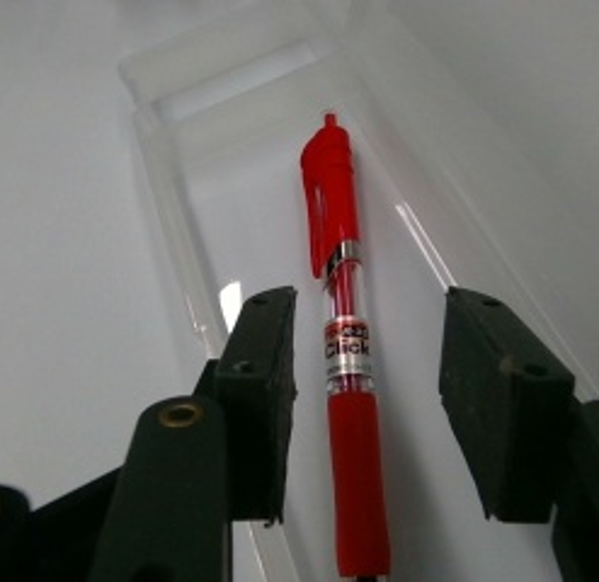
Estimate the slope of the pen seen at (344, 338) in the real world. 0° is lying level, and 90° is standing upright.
0°

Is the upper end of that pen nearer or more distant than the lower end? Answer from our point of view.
more distant

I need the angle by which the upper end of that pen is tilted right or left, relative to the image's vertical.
left by 6°

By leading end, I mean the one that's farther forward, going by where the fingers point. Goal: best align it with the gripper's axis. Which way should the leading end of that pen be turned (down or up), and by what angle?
turn it down by 43°

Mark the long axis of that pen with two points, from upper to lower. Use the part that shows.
(320, 115) and (370, 578)

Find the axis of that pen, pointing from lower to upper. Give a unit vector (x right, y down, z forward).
x=-0.06, y=-0.87, z=0.48

